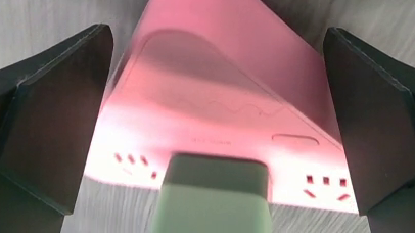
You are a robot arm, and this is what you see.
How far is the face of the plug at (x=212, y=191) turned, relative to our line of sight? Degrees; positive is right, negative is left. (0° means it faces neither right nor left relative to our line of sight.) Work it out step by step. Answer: Normal (right, down, forward): (-0.10, -0.44, -0.89)
Result: -6
